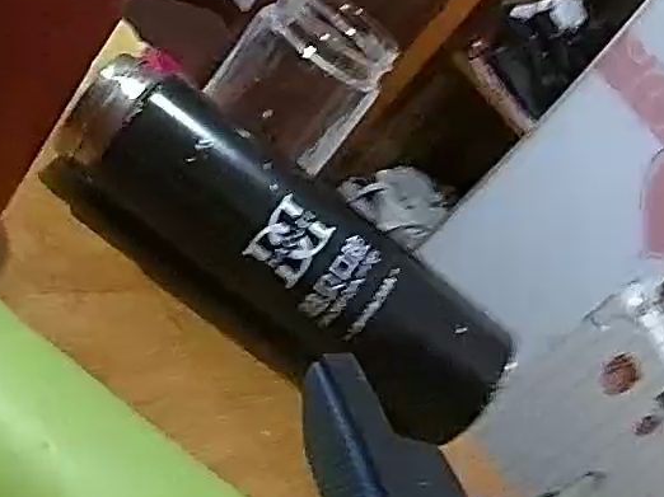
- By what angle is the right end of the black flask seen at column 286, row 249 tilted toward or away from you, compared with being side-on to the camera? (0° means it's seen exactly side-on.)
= 7° away from me
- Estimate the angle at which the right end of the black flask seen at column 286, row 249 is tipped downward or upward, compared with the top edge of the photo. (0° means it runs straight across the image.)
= 36° downward
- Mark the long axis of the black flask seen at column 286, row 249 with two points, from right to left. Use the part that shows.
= column 490, row 401 and column 80, row 98
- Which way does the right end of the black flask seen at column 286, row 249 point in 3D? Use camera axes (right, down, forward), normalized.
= x=0.79, y=0.59, z=0.16
